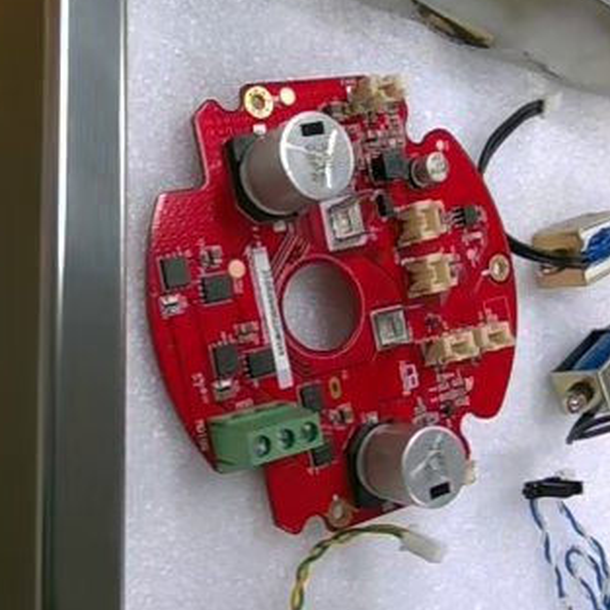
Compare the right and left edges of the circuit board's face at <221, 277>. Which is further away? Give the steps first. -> Normal (right, down, forward): x=0.63, y=-0.11, z=-0.77
Result: The right edge.
